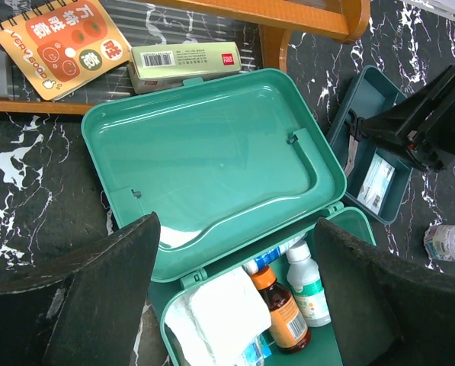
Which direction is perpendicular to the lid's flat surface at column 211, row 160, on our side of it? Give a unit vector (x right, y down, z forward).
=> x=0.29, y=-0.28, z=-0.91
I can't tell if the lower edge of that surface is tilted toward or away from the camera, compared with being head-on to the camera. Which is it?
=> toward
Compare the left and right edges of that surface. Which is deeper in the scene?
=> right
